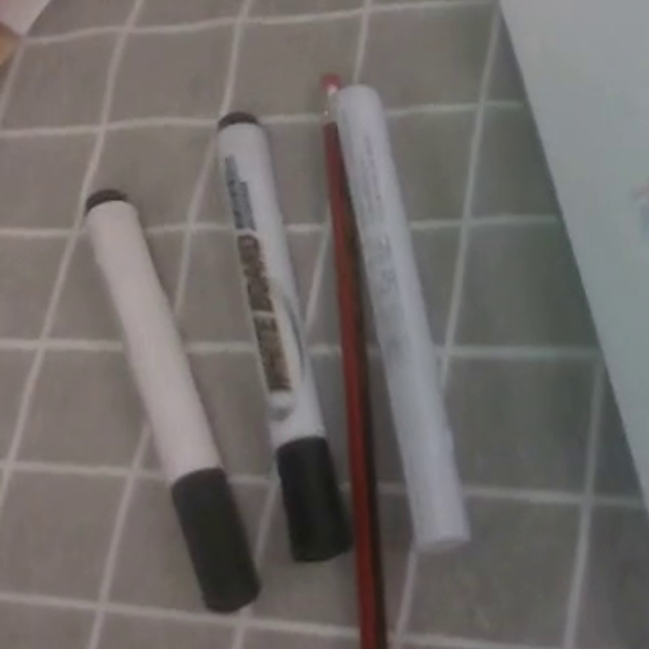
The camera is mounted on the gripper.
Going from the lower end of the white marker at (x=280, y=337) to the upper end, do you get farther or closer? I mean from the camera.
Farther.
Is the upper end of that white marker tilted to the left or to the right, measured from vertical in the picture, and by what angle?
11 deg to the left.
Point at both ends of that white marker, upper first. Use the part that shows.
(x=234, y=113) and (x=324, y=560)
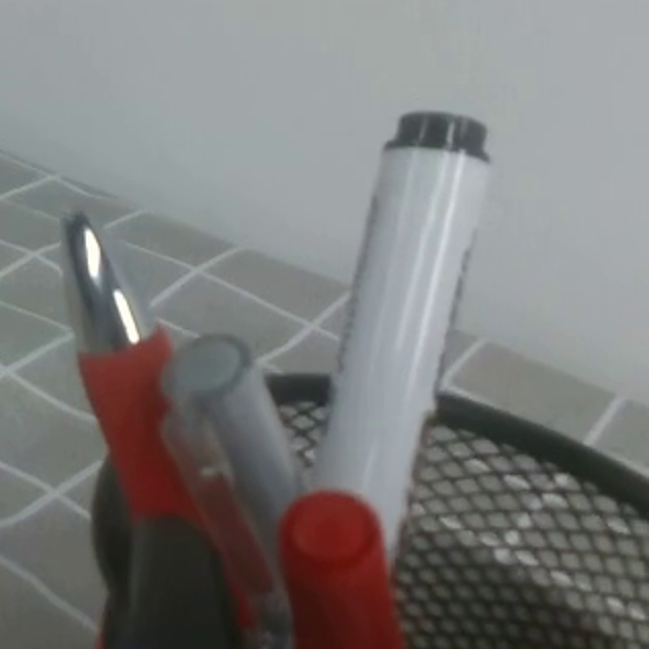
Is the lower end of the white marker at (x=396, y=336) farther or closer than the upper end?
Closer.
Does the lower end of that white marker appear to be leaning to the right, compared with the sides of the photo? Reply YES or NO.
NO
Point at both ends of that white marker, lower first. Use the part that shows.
(x=346, y=550) and (x=449, y=114)
